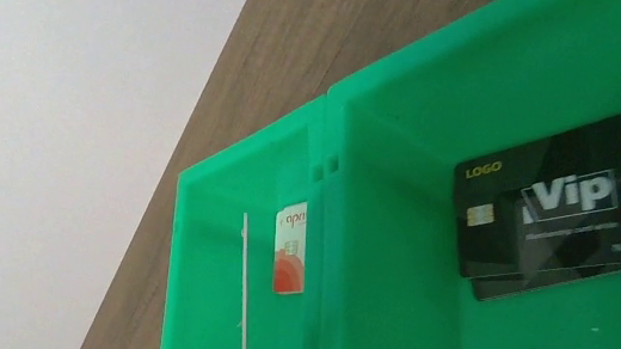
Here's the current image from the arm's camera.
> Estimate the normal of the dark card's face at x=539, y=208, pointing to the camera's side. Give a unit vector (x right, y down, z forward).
(-0.69, -0.29, -0.67)
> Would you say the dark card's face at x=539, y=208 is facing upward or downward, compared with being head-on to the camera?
up
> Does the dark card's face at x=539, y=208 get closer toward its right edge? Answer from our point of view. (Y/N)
Y
